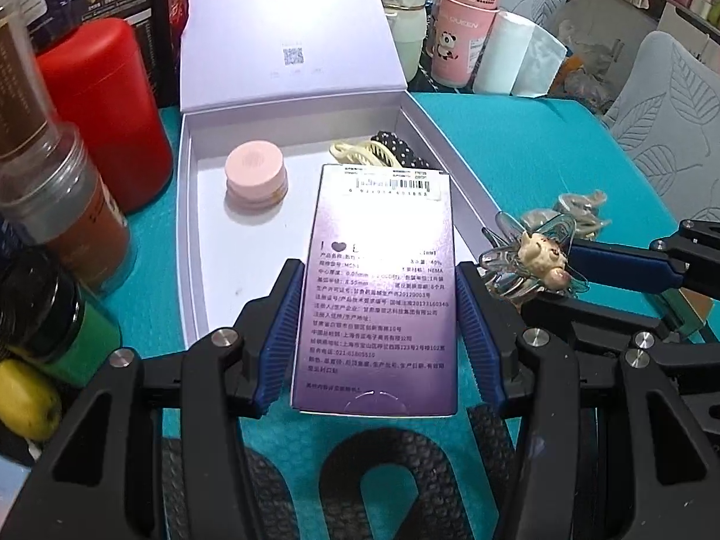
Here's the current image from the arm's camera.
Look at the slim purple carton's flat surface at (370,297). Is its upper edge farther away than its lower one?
yes

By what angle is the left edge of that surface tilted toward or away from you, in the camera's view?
toward by 5 deg

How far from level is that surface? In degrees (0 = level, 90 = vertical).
13 deg

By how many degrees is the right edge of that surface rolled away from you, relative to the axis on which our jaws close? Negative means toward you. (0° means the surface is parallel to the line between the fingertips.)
5

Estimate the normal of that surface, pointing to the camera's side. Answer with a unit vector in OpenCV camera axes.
x=0.05, y=-0.31, z=-0.95

